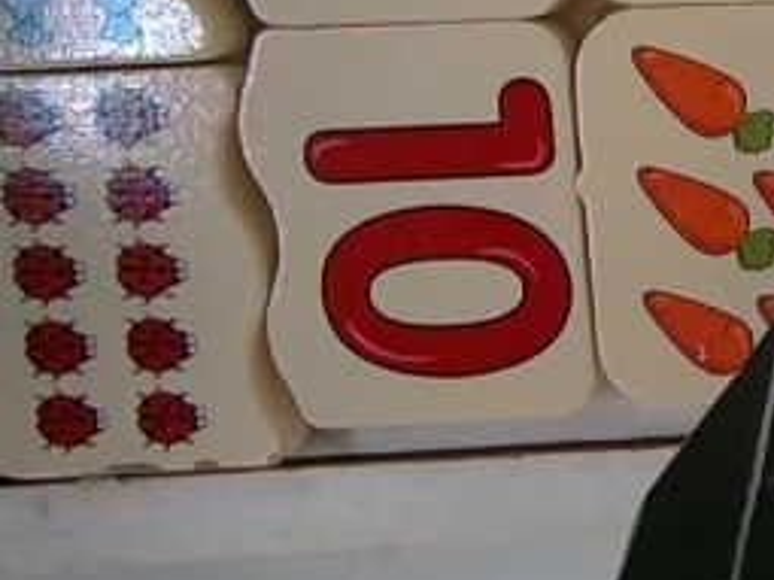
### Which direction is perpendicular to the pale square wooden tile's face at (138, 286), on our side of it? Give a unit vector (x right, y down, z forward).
[-0.40, 0.29, -0.87]

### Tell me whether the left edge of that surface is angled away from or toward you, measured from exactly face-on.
away

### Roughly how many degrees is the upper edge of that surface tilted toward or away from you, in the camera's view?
19 deg toward

